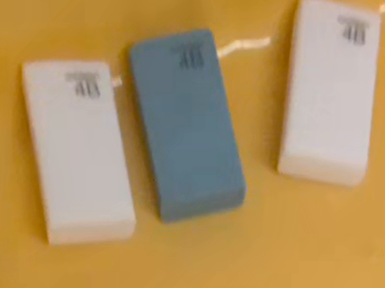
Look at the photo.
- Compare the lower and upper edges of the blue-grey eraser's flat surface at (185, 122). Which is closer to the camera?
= the lower edge
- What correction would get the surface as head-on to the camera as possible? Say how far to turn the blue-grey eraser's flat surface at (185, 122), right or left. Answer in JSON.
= {"turn": "left", "degrees": 3}
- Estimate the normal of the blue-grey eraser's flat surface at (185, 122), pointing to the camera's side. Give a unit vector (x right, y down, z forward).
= (0.05, -0.54, -0.84)
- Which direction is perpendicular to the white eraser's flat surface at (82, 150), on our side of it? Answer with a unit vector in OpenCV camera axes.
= (0.14, -0.56, -0.81)
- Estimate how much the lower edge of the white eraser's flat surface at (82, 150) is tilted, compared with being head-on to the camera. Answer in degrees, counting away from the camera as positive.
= -34
